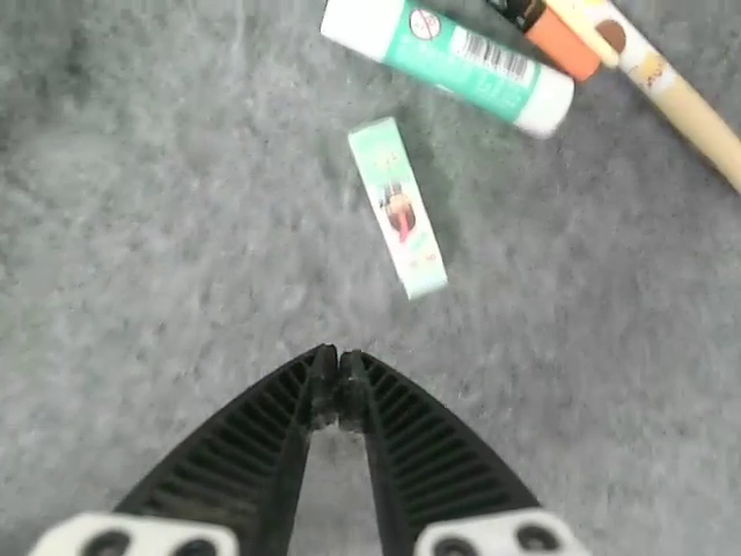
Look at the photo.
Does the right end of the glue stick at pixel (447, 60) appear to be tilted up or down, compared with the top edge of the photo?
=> down
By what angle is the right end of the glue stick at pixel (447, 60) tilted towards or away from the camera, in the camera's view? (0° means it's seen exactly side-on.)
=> 6° away from the camera
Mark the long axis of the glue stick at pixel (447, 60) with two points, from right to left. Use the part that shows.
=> (567, 111) and (325, 8)
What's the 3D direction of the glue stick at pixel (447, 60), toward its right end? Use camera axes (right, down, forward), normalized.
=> (0.94, 0.33, 0.12)
